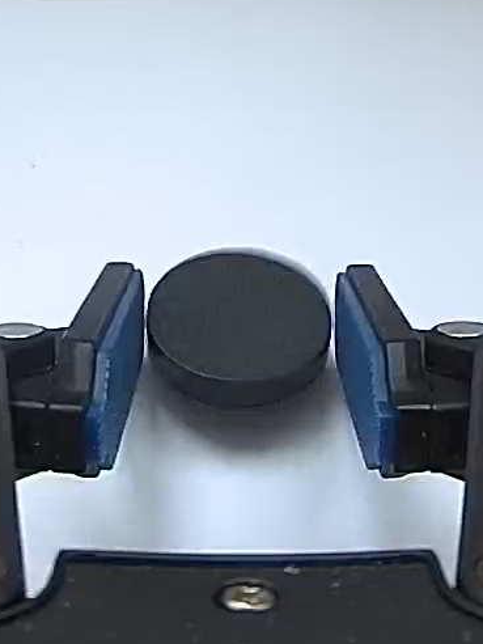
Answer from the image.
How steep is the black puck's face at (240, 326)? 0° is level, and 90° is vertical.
4 deg.

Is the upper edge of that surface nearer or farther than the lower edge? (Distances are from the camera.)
Farther.

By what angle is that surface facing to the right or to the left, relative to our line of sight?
2 deg to the left.

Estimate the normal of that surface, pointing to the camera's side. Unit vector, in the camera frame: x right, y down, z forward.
(-0.02, -0.59, -0.81)

